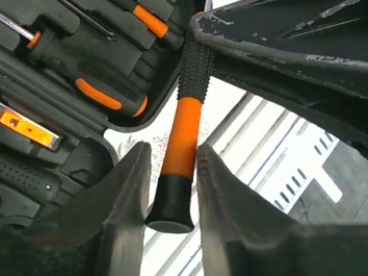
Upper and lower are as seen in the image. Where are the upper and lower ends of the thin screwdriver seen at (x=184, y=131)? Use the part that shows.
(x=200, y=33) and (x=168, y=233)
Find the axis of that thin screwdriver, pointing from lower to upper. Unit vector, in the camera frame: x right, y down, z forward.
[0.14, -0.89, 0.44]
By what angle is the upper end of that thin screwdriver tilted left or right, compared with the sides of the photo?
9 degrees right
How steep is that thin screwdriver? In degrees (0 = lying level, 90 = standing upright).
29 degrees
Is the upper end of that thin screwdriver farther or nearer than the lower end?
farther
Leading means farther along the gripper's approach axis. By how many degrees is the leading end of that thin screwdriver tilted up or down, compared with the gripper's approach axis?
8 degrees up
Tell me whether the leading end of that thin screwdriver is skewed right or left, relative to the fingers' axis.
right
